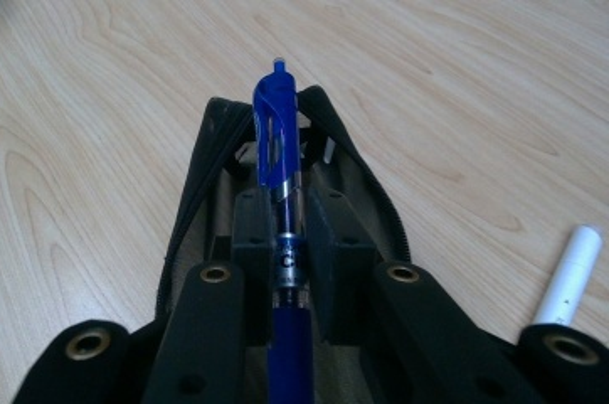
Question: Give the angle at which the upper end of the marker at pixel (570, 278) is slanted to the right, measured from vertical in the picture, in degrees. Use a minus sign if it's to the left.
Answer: 24

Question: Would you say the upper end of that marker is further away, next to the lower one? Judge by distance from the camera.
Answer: yes

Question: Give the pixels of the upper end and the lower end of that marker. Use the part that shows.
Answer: (593, 226) and (547, 328)

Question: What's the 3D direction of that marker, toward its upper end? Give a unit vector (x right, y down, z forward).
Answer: x=0.59, y=-0.68, z=0.44

